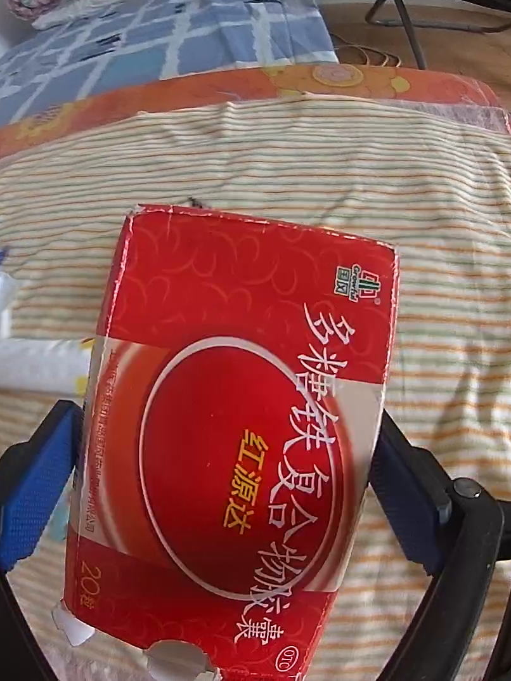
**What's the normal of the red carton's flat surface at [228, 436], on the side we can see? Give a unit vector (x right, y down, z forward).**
x=0.00, y=-0.08, z=-1.00

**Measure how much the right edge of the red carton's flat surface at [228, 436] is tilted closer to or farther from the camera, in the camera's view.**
closer to the camera by 4°

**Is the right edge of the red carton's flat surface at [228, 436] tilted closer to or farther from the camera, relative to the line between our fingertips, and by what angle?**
closer to the camera by 6°

